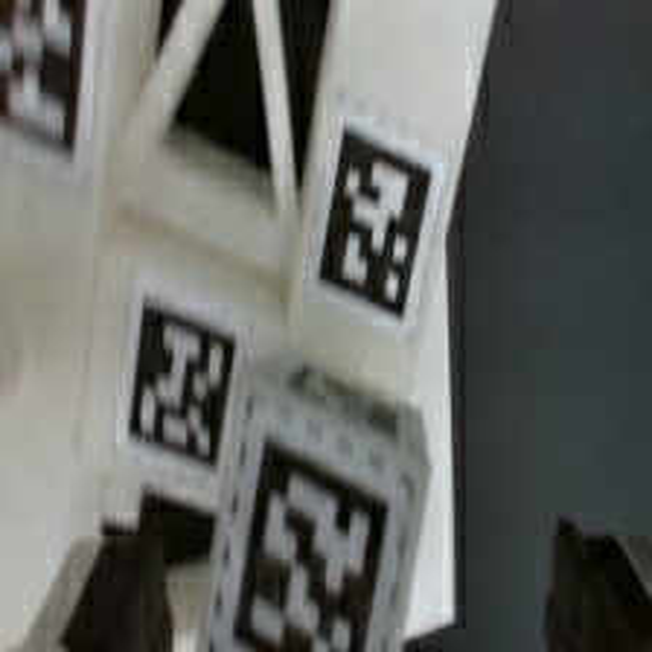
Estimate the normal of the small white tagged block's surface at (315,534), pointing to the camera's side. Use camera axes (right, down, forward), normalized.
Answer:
[-0.06, 0.20, -0.98]
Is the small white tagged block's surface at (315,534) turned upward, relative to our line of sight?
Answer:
No.
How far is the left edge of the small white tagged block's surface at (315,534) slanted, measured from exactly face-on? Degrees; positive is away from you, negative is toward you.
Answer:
5
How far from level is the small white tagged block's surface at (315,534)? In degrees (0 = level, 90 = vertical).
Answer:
11°.
